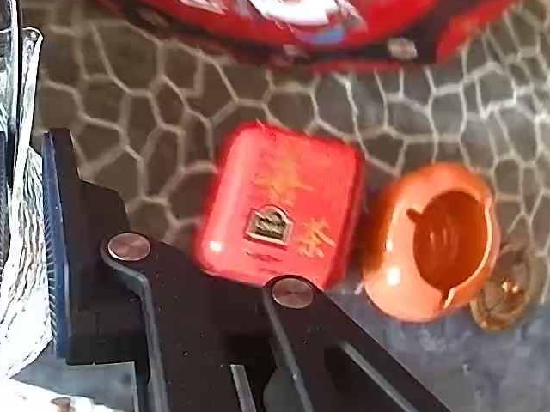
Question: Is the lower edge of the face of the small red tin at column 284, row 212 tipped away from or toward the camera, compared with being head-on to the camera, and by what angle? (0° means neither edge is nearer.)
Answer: 5 degrees toward

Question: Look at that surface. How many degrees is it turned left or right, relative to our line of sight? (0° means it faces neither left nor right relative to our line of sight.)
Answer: 12 degrees right

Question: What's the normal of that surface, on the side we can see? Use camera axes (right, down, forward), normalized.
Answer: x=0.20, y=-0.10, z=-0.98

